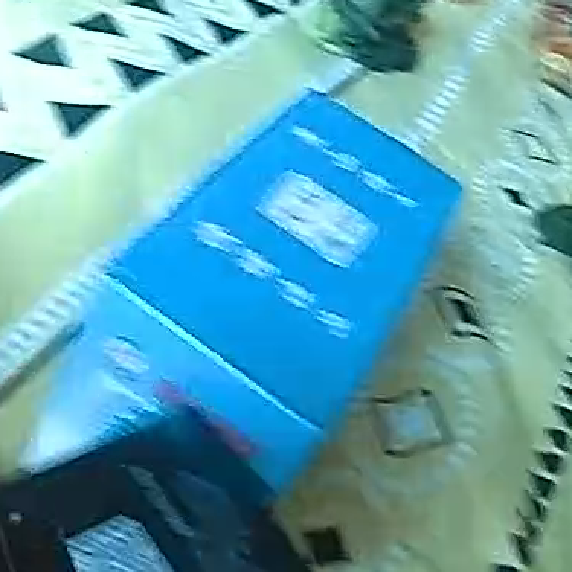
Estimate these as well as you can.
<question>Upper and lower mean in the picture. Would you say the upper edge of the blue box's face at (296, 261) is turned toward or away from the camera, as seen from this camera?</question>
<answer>Away.</answer>
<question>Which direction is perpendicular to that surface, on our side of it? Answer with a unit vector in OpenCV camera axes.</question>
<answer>(0.40, -0.69, -0.60)</answer>
